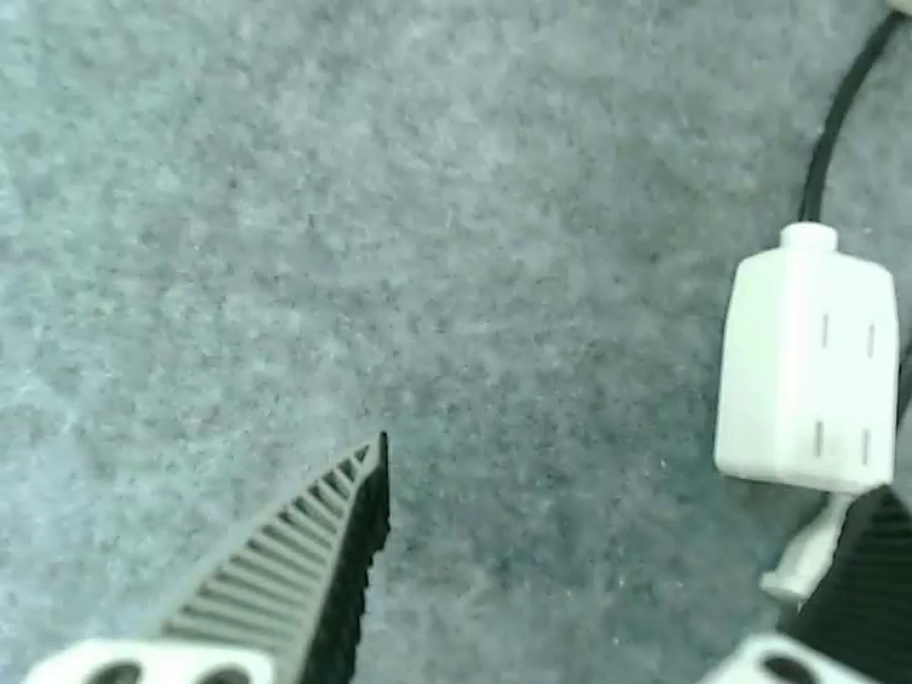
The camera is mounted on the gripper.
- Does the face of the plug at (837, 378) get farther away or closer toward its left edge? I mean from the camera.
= Closer.
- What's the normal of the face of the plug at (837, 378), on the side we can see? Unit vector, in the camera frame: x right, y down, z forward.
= (0.17, -0.10, -0.98)
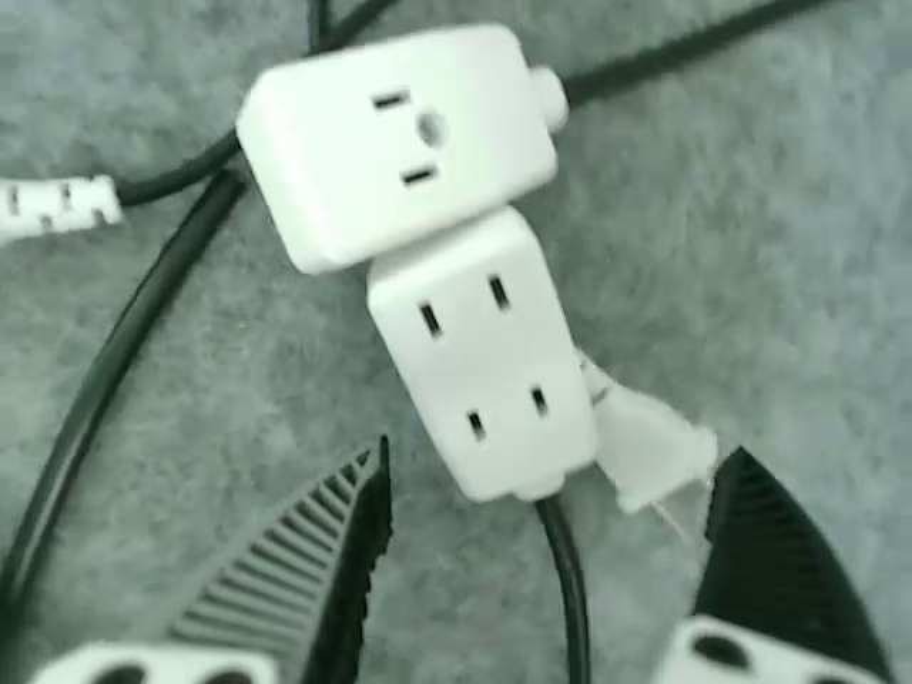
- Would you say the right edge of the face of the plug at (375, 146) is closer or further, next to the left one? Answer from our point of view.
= Further.
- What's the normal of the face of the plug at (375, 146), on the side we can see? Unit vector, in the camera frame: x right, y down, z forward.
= (0.44, 0.04, -0.90)
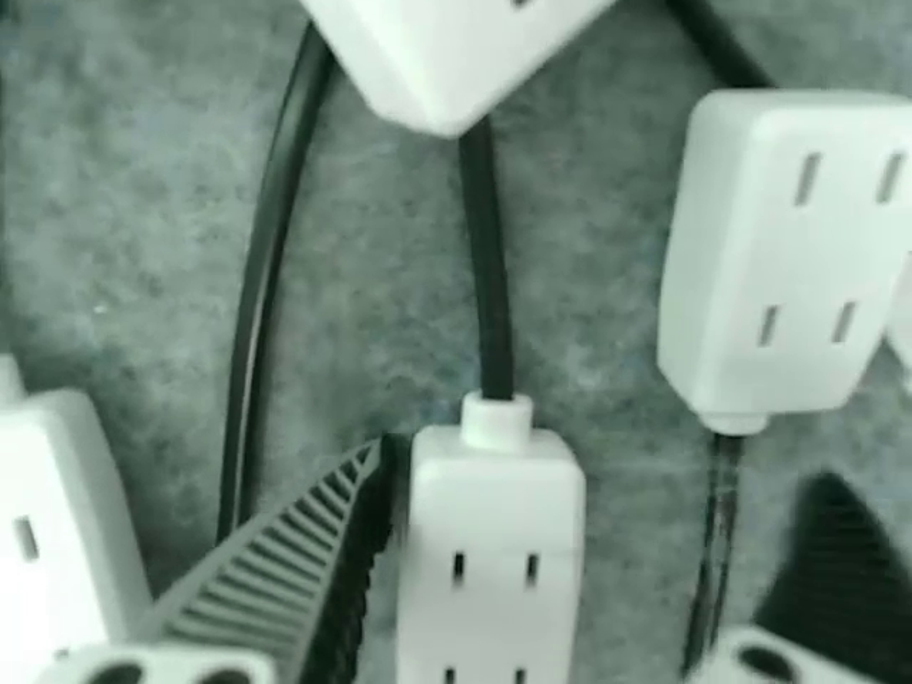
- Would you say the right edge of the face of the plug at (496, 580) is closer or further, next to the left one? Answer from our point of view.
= Further.
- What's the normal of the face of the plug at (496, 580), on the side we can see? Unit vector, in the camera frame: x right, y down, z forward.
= (0.09, 0.22, -0.97)
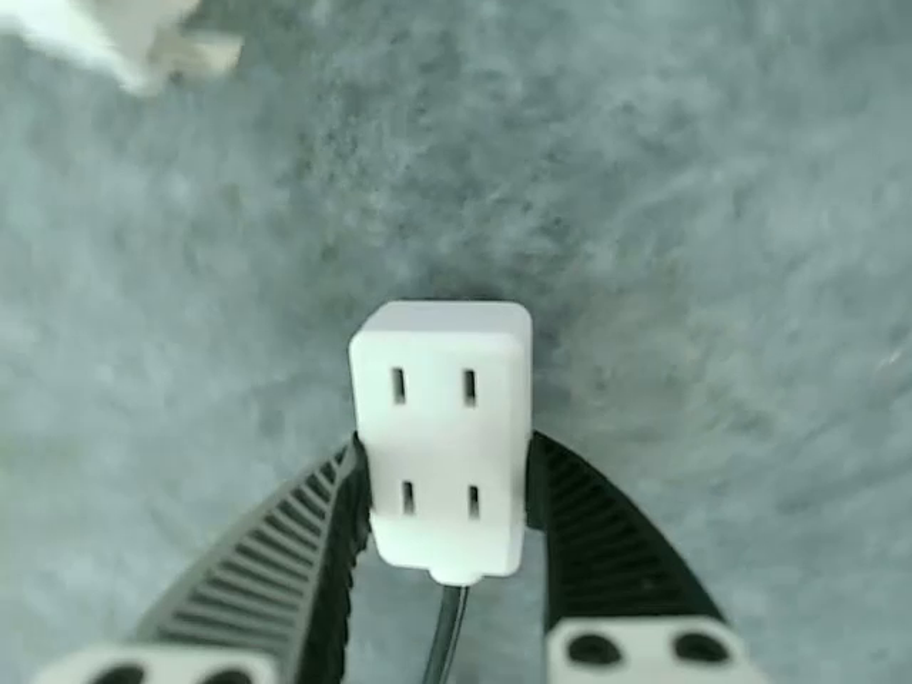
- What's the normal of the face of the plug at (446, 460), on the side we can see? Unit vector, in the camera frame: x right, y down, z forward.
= (-0.14, 0.38, -0.92)
